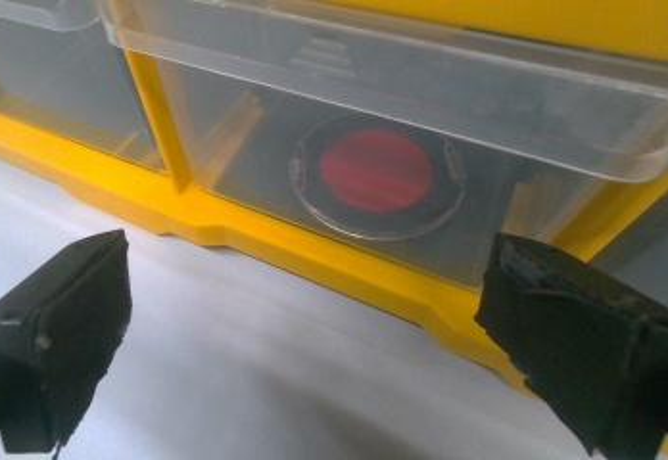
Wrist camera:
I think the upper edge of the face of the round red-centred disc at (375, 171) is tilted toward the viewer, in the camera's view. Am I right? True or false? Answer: true
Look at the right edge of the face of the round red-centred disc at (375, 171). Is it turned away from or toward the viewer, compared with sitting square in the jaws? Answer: toward
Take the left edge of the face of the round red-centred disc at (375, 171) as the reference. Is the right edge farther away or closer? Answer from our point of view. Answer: closer
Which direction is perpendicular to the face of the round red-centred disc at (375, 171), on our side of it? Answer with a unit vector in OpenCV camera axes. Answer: x=-0.39, y=0.76, z=-0.52
